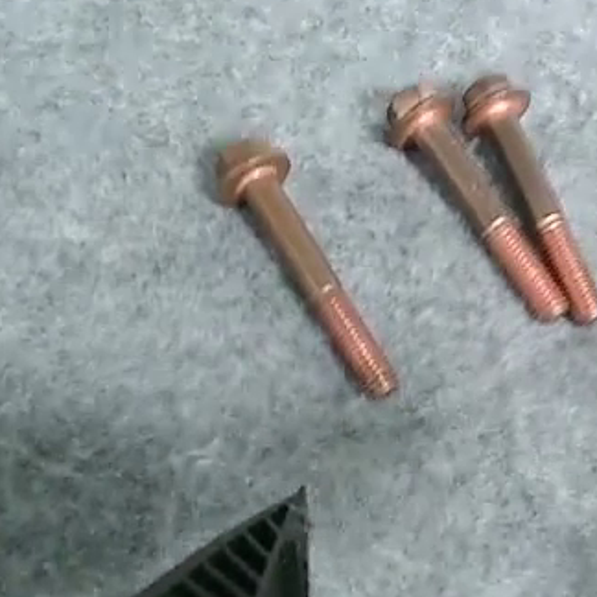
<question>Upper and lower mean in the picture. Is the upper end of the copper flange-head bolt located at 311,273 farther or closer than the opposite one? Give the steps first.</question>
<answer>Ends: upper 232,144; lower 387,396
Axis, lower to upper (right, down, forward): (-0.49, -0.81, 0.33)
Result: Farther</answer>
